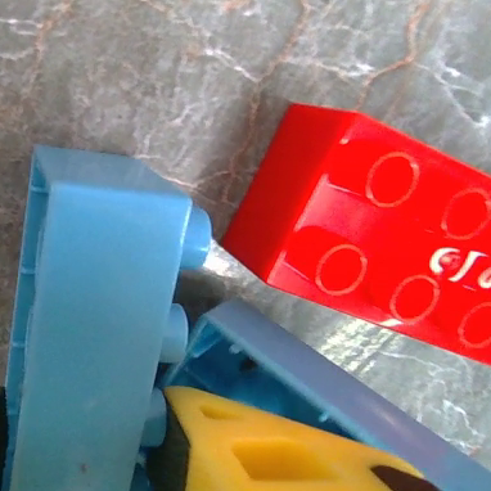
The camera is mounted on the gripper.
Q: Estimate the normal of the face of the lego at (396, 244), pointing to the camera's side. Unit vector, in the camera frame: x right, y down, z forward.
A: x=0.41, y=0.35, z=-0.84
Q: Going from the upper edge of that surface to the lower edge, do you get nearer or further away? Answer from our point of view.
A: Further away
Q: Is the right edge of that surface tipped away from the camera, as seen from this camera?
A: Yep
